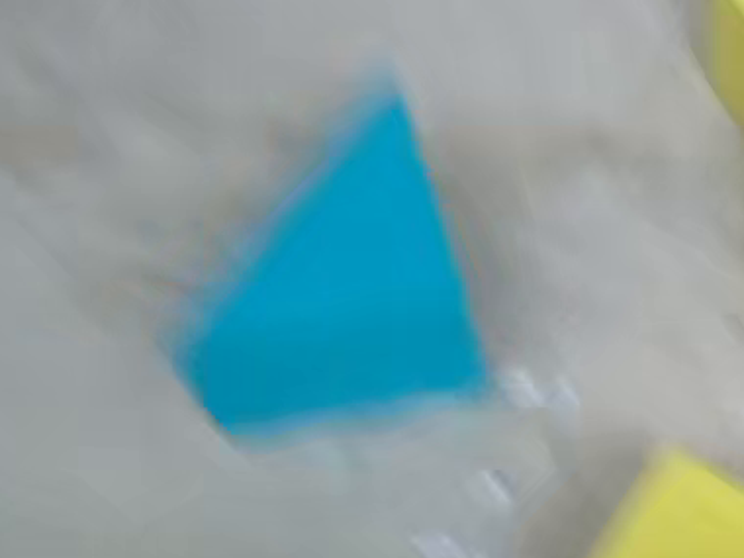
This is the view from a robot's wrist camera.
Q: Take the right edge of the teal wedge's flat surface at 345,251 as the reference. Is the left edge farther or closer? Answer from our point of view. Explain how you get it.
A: Normal (right, down, forward): x=-0.15, y=-0.53, z=-0.84
Result: farther
